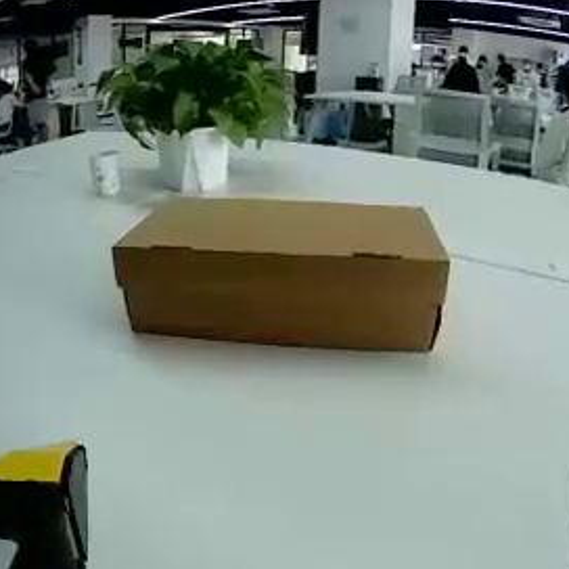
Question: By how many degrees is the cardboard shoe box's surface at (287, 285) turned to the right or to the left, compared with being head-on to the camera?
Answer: 9 degrees to the left

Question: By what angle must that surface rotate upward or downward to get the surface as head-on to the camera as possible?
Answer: turn it 30 degrees upward

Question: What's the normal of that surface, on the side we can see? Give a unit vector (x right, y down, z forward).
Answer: [-0.14, 0.49, -0.86]

